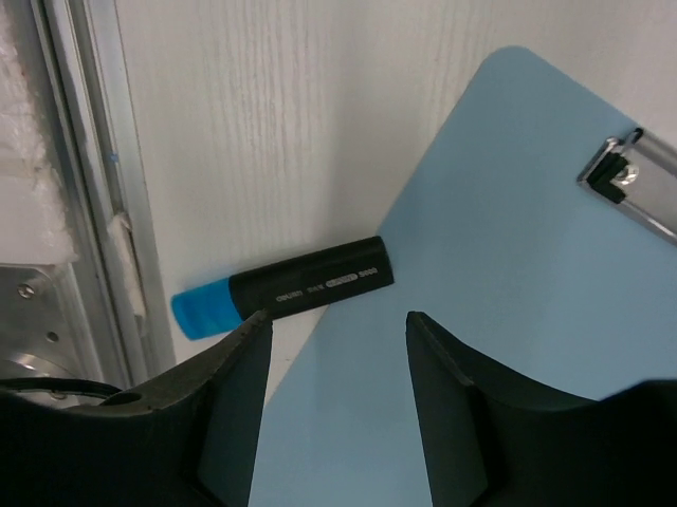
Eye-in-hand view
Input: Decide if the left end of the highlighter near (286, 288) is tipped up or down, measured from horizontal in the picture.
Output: Down.
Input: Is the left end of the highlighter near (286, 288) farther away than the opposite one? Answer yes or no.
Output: Yes.
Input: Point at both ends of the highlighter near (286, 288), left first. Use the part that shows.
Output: (175, 320) and (389, 258)
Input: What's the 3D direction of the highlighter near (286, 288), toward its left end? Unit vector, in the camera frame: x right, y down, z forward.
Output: x=-0.95, y=0.28, z=0.14
